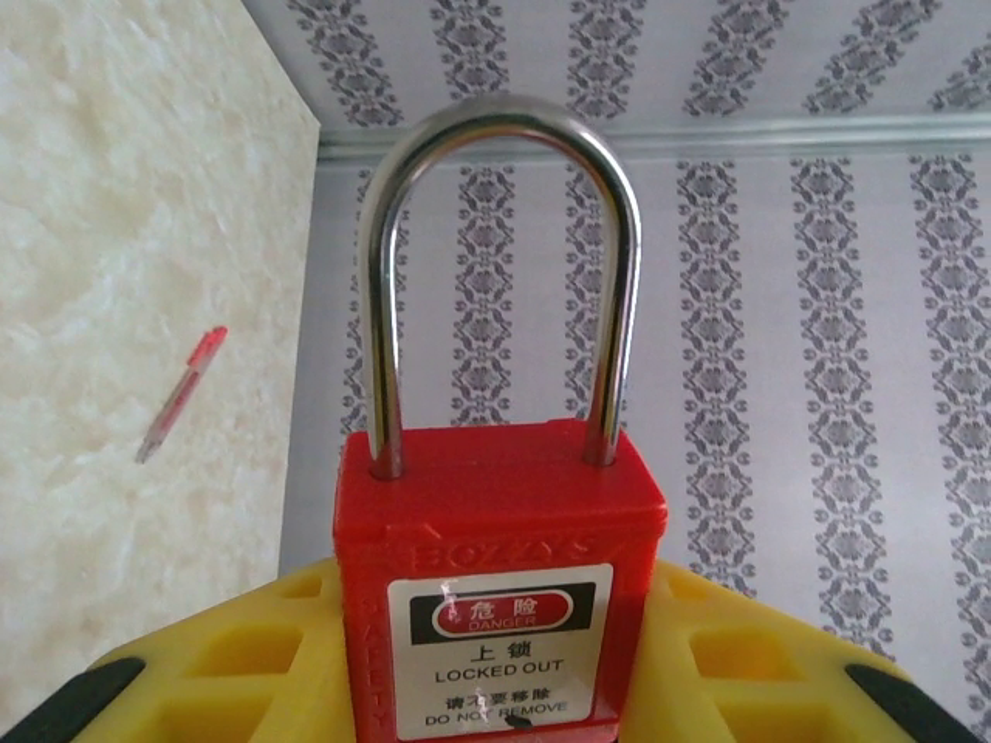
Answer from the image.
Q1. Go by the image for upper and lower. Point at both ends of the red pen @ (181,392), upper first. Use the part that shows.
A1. (221,325) and (140,462)

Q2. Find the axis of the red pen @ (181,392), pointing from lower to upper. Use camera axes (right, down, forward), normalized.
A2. [0.07, -0.70, 0.71]

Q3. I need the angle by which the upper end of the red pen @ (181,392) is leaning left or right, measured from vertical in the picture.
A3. Right by 31°.

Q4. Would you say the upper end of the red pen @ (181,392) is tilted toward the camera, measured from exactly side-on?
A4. No.

